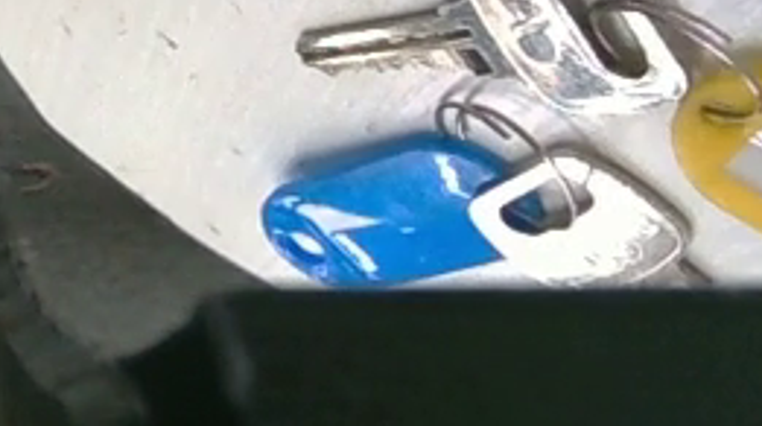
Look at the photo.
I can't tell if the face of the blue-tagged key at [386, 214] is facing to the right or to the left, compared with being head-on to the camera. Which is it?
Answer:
to the left
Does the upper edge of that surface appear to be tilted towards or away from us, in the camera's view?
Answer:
towards us
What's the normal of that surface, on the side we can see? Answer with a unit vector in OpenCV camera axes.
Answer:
(-0.45, 0.65, -0.62)
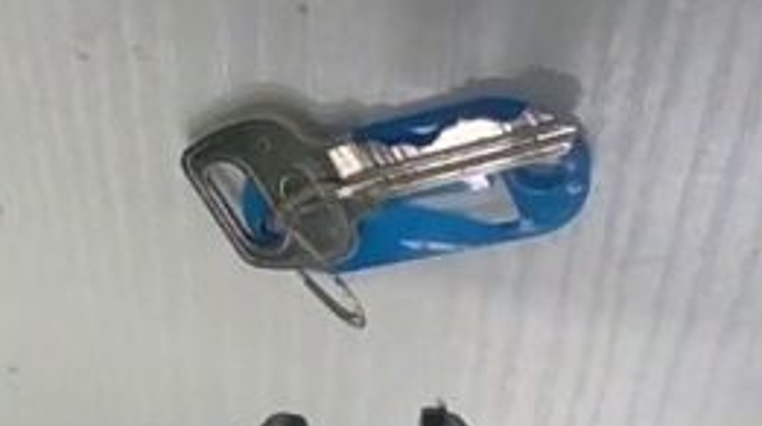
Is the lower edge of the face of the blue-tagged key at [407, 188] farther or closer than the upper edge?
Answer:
farther
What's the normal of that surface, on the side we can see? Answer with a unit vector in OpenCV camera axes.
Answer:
(-0.23, 0.62, -0.75)
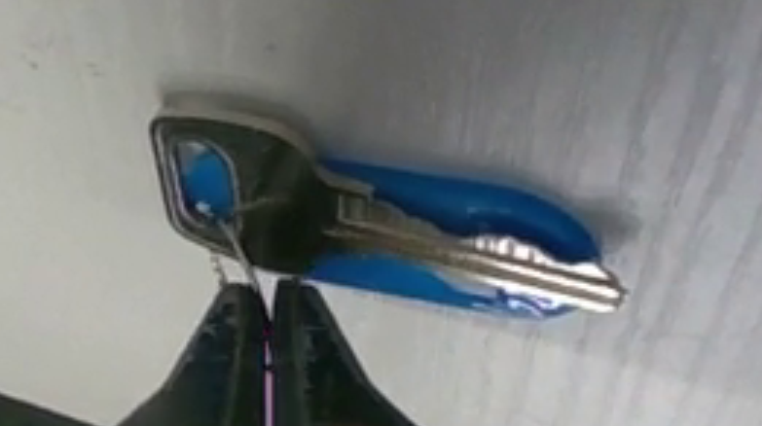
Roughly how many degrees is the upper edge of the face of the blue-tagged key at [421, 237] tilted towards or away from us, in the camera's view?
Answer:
51 degrees towards us
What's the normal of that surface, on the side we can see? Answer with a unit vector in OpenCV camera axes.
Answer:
(-0.28, 0.74, -0.61)
